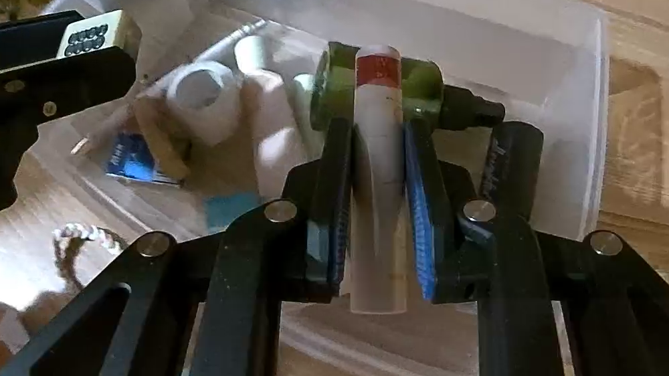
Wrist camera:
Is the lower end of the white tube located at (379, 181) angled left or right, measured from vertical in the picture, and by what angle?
Left by 1°.
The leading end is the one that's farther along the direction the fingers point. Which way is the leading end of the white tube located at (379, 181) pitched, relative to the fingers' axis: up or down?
Up.
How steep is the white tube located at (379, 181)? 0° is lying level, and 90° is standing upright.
9°.
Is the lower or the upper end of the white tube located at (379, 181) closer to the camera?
Lower.
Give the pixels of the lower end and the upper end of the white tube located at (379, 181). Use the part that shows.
(378, 313) and (380, 47)
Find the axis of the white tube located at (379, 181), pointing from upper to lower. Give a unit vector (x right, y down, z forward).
x=-0.05, y=0.98, z=-0.21
